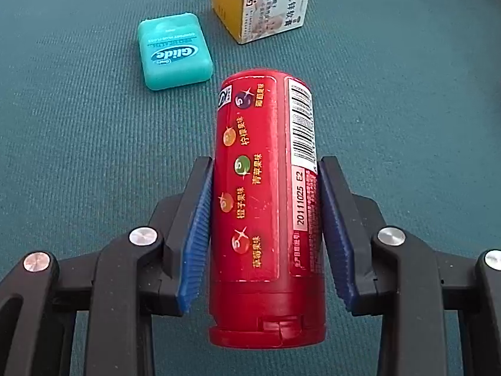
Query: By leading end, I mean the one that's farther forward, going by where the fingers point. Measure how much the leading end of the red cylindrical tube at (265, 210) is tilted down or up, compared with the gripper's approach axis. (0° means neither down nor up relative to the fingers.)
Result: 40° up.
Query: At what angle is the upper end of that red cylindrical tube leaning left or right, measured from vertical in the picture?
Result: 2° left.
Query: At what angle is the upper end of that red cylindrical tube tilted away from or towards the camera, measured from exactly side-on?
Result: 16° away from the camera.
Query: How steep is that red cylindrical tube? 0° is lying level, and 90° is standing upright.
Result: 6°.
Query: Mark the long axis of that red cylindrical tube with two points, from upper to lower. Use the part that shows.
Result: (260, 69) and (270, 348)
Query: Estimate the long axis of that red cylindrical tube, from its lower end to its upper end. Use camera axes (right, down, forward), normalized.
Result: (-0.01, -0.96, 0.30)
